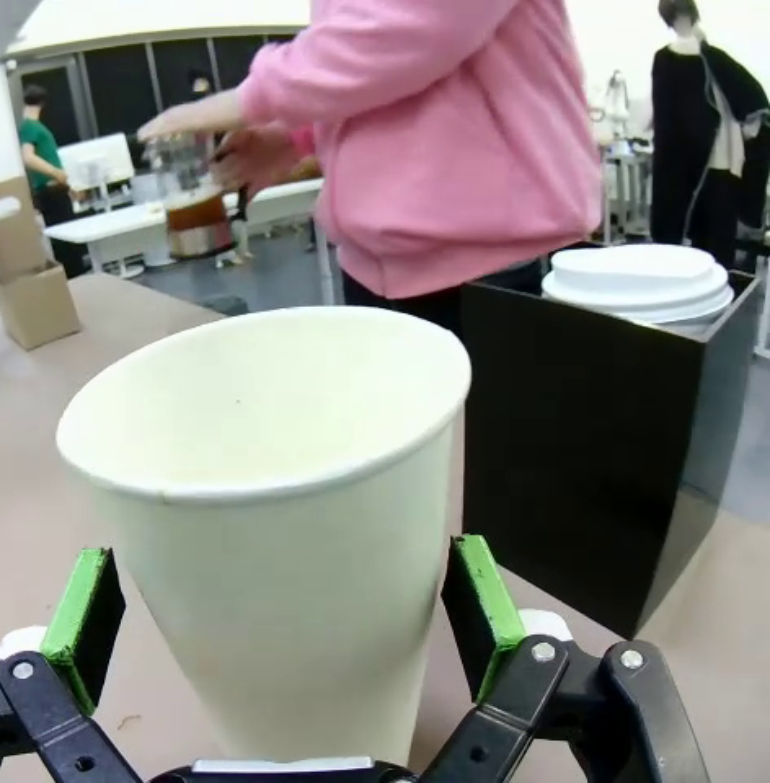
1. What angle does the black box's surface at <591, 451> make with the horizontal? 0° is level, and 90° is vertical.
89°
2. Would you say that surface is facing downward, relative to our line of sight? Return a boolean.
true
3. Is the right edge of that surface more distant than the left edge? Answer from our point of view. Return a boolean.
false
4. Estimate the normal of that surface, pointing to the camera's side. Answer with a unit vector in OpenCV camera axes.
[-0.72, 0.34, -0.60]
